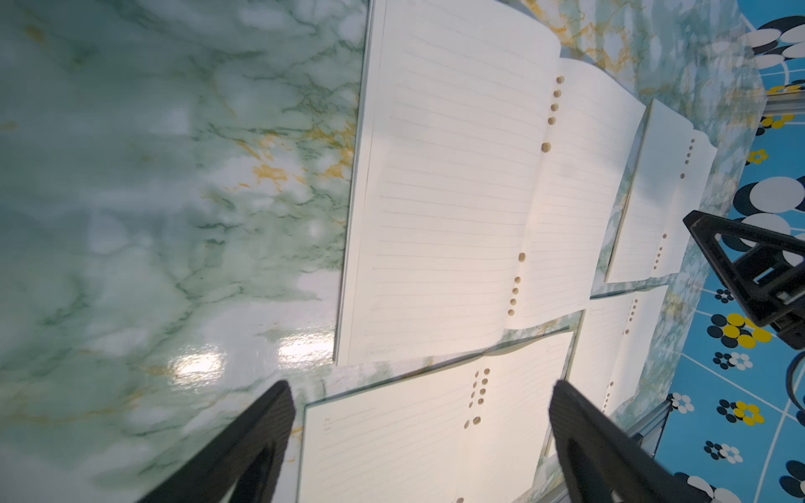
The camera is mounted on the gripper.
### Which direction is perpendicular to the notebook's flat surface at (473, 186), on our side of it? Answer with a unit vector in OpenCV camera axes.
(0.49, 0.26, -0.83)

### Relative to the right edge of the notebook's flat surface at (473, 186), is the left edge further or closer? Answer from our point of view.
closer

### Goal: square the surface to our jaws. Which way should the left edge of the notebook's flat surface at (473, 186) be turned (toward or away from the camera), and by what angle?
turn it away from the camera by 31°

